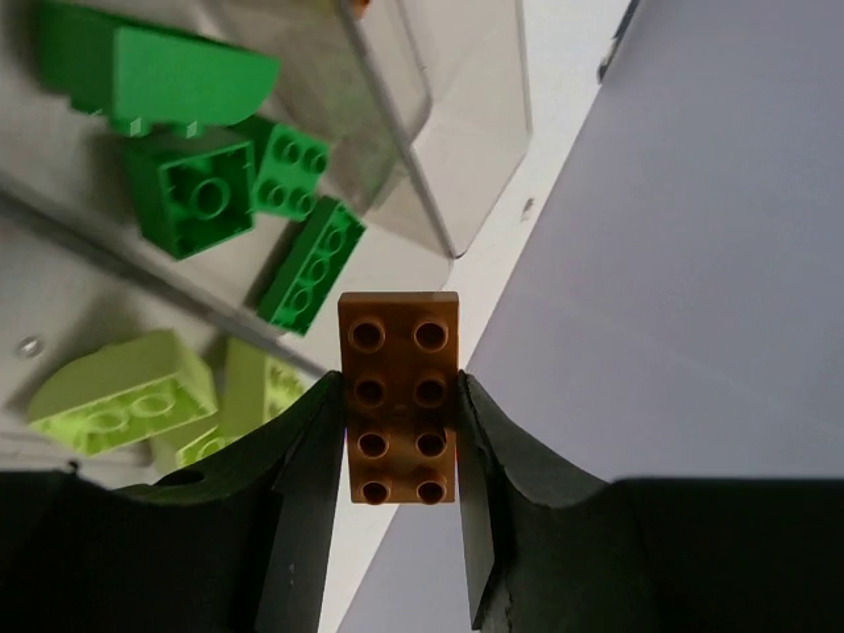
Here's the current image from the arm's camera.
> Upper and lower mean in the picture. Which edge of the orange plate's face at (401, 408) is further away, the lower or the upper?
lower
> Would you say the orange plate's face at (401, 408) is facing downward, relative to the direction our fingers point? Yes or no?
no
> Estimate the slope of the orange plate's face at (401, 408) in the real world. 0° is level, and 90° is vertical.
63 deg
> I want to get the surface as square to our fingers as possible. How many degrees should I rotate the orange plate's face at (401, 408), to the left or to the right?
turn it 1 deg right
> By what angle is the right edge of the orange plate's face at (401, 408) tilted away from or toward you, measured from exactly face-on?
3 deg toward
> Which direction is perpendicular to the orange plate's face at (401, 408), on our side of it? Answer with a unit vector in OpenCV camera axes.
x=-0.02, y=0.27, z=-0.96
